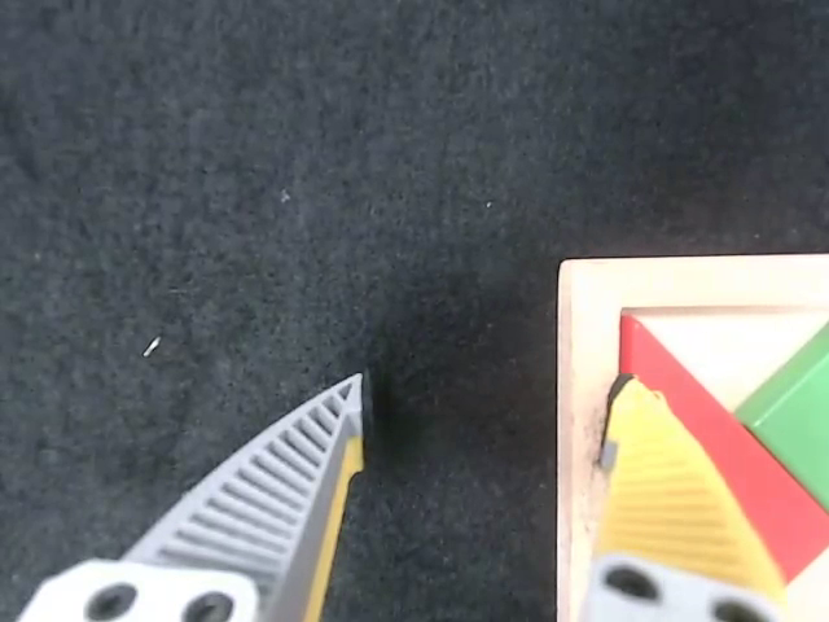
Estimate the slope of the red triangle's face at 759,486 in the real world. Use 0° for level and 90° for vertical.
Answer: 2°.
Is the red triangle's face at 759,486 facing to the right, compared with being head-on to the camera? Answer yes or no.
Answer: Yes.
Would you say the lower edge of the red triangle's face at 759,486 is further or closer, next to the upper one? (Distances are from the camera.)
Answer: Further.
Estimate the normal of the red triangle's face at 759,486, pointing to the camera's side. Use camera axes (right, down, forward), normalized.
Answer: x=0.08, y=0.12, z=-0.99
